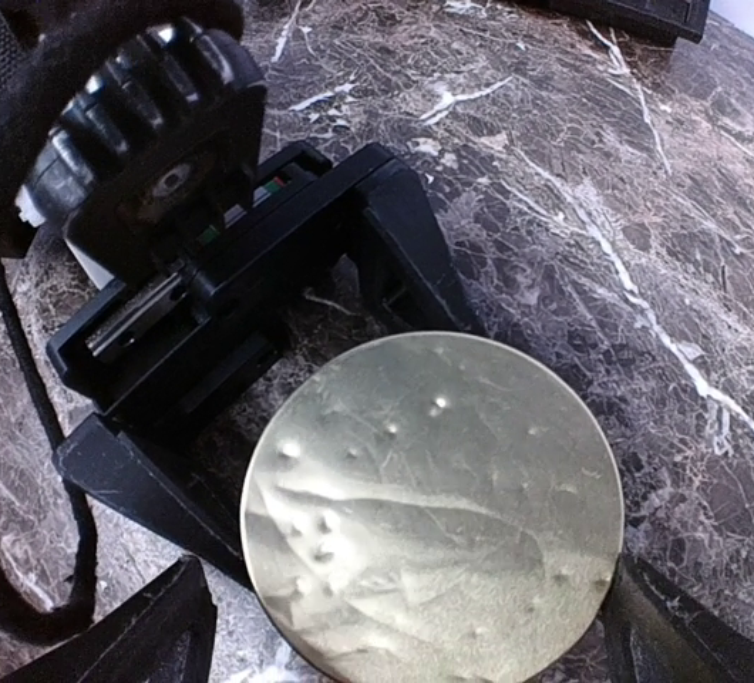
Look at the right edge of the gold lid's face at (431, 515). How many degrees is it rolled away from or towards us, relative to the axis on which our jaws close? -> 1 deg towards
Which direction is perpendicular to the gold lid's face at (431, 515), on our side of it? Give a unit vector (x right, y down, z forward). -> x=-0.09, y=-0.42, z=-0.90
